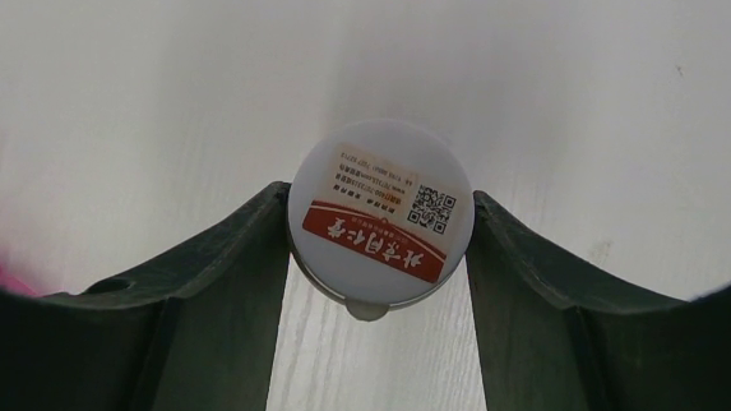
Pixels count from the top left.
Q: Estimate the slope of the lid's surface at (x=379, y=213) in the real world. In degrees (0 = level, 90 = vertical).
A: 12°
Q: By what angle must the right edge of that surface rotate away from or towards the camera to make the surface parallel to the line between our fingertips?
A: turn it towards the camera by 3°
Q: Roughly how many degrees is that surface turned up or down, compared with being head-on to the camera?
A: up by 5°
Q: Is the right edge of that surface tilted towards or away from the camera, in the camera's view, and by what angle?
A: away by 2°
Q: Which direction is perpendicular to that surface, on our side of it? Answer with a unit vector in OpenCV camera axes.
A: (0.01, -0.11, -0.99)
